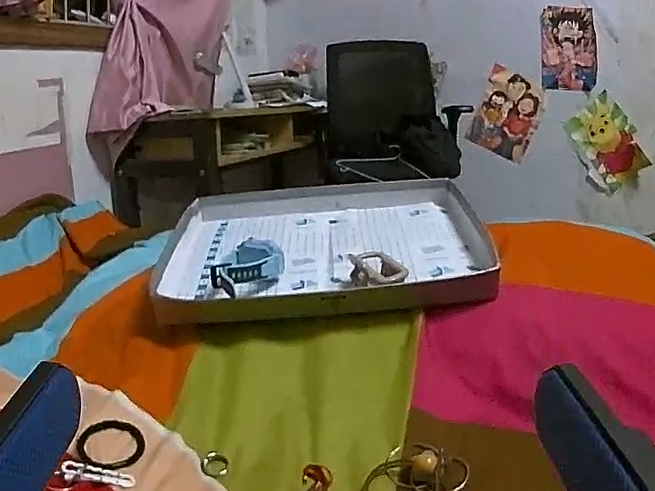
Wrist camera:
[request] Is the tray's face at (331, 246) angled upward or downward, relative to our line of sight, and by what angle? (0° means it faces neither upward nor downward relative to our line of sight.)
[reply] up by 61°
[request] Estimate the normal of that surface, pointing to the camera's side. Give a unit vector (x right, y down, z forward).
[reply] x=-0.09, y=-0.87, z=-0.48
